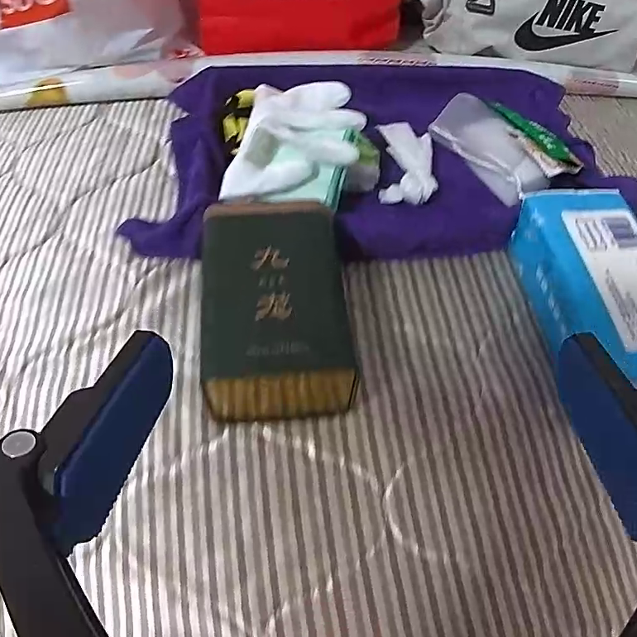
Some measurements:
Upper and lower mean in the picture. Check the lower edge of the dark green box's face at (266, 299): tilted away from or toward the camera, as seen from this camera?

Toward the camera

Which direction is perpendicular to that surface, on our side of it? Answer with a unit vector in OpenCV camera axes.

[0.02, -0.53, -0.85]

